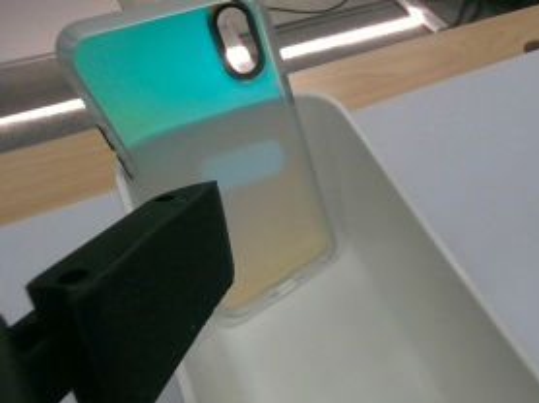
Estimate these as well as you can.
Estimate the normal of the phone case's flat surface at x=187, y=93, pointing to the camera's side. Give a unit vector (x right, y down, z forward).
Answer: [0.29, 0.58, -0.76]
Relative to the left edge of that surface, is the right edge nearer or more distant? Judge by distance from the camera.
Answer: More distant
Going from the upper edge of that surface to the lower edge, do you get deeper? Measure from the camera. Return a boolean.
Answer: True
